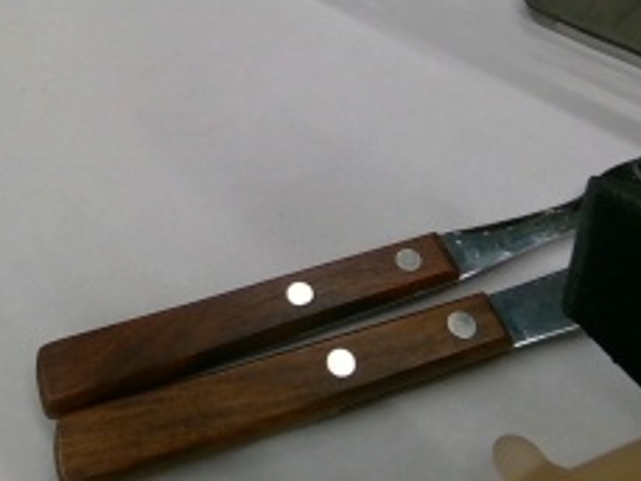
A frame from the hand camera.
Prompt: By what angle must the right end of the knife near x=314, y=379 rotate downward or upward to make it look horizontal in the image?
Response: Turn it down by 17 deg.

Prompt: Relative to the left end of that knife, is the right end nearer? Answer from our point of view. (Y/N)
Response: N

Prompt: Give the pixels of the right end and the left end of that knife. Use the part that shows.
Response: x=579, y=298 and x=57, y=456

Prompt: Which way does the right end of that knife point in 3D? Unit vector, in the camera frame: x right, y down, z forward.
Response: (0.93, -0.27, 0.24)

